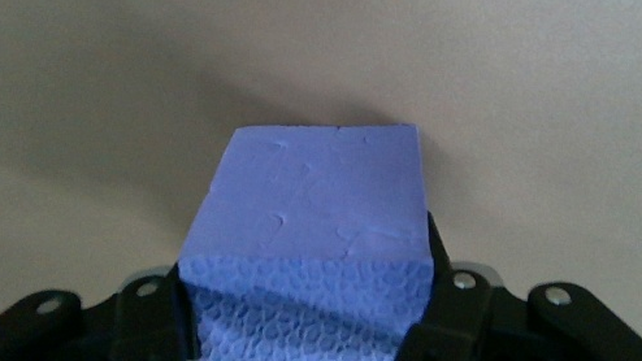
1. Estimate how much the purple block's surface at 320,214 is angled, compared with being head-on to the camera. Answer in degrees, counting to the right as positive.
-1
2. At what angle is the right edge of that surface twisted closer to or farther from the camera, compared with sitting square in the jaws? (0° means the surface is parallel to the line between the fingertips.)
Farther by 1 degree.
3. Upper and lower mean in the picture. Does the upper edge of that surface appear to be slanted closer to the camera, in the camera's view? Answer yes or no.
No.
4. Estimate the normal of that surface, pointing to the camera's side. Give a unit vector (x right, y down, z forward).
(-0.01, -0.82, -0.57)
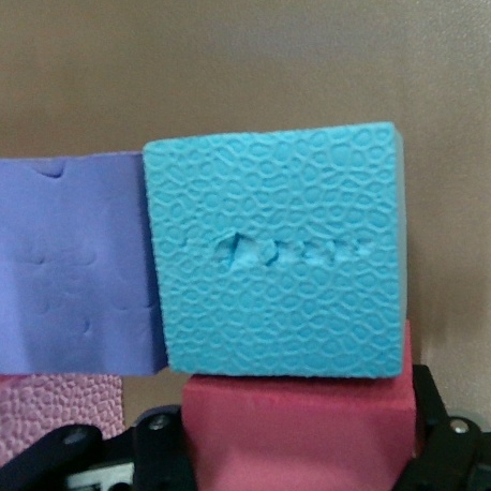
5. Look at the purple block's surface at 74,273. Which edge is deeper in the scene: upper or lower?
Lower.
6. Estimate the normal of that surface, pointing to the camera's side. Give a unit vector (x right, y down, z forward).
(-0.36, 0.13, -0.92)
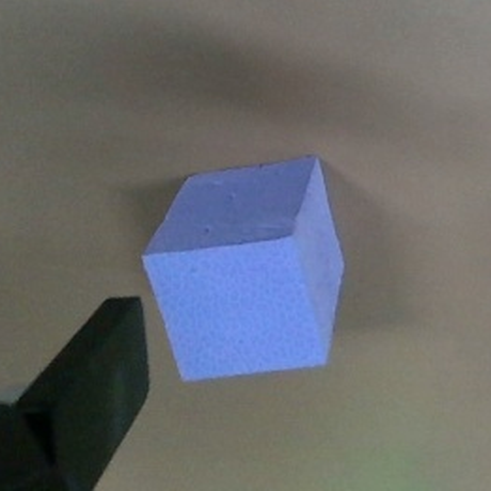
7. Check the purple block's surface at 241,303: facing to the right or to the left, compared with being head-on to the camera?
Left.
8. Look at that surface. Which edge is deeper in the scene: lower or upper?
Lower.
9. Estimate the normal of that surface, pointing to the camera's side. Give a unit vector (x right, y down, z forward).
(-0.19, 0.52, -0.83)
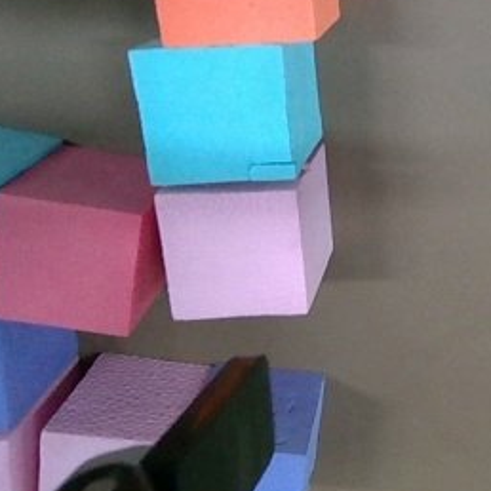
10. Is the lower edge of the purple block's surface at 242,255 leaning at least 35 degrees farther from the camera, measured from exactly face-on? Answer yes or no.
No.
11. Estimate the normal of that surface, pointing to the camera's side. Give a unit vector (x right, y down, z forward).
(-0.24, 0.43, -0.87)
